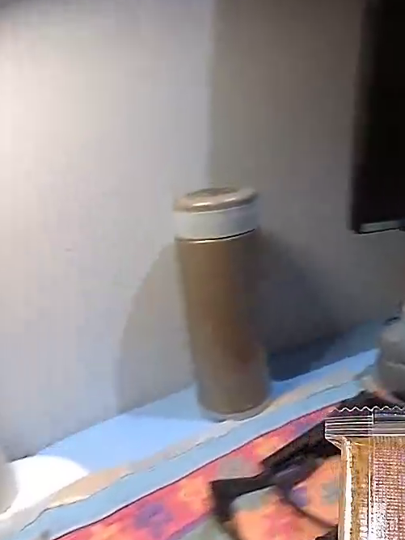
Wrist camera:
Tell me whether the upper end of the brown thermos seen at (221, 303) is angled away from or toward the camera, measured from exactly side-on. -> Toward.
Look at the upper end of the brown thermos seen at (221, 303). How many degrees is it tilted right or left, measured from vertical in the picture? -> 6° left.
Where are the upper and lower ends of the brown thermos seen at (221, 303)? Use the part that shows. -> (213, 187) and (235, 419)
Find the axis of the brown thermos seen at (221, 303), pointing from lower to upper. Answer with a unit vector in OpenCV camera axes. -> (-0.12, -0.94, -0.32)
